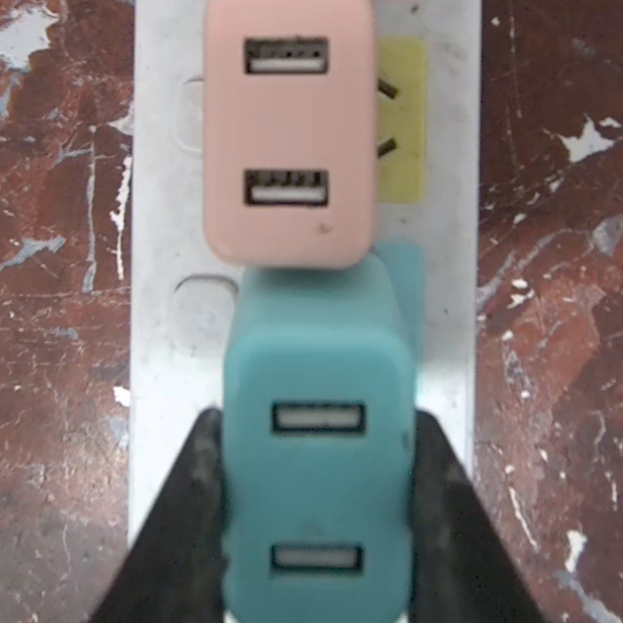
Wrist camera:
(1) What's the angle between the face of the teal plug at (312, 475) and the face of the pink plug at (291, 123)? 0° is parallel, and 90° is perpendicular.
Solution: 4°
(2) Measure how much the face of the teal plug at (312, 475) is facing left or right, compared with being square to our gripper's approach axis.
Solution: left by 3°
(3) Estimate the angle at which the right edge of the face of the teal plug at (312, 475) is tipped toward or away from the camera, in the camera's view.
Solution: toward by 2°
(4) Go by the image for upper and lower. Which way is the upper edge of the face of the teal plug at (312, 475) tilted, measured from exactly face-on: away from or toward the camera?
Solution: toward
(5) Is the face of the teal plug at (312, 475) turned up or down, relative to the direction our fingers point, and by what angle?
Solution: up by 25°
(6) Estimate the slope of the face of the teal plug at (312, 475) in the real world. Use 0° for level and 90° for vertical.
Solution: 4°
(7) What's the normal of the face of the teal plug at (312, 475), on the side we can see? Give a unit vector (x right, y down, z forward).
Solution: [-0.03, 0.35, -0.94]
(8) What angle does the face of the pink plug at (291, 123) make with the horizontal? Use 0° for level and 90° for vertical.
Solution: 1°
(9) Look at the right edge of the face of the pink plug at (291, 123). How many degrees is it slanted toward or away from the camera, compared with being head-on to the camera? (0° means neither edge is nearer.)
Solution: toward by 7°
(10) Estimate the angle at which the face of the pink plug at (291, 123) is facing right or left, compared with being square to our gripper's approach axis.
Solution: left by 7°
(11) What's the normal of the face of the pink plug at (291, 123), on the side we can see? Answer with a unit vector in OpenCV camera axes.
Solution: [-0.09, 0.33, -0.94]
